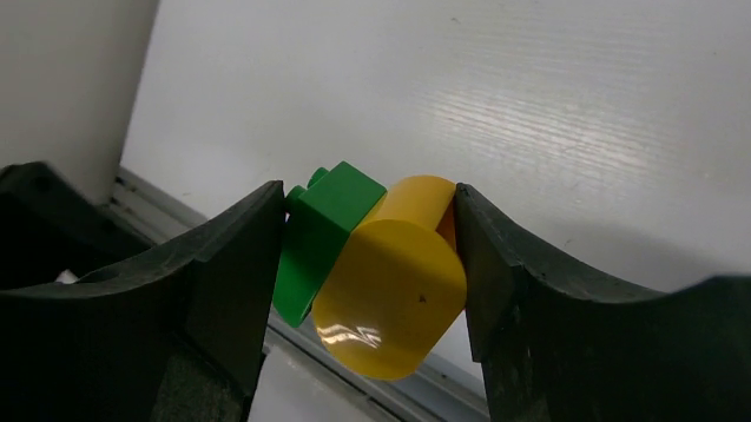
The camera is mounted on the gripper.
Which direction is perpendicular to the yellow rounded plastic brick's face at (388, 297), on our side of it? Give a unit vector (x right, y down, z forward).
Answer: (-0.35, 0.43, -0.84)
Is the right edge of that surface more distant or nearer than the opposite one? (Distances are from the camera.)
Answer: nearer
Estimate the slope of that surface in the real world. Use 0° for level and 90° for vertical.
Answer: 27°
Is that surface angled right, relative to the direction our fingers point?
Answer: nope
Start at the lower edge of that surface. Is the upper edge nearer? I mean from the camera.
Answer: yep
